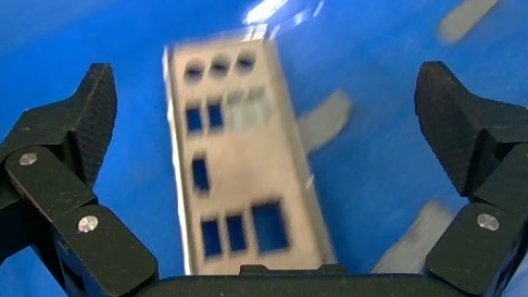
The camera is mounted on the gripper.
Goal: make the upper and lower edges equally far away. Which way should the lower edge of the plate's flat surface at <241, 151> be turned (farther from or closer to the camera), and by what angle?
Turn it farther from the camera by 24 degrees
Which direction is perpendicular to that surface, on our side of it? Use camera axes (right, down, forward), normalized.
[-0.04, -0.40, -0.91]
